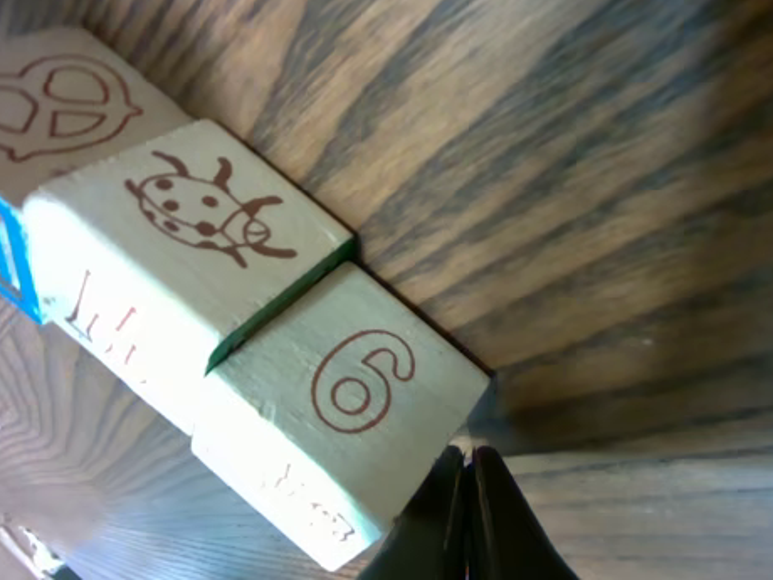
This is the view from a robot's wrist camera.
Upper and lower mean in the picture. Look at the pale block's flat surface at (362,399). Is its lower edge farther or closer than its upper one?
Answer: Closer.
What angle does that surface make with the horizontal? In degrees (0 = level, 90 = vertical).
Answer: 82 degrees.
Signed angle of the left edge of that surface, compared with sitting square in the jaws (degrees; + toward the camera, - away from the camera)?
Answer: 23
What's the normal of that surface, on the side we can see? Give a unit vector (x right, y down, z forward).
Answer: x=0.27, y=-0.45, z=-0.85
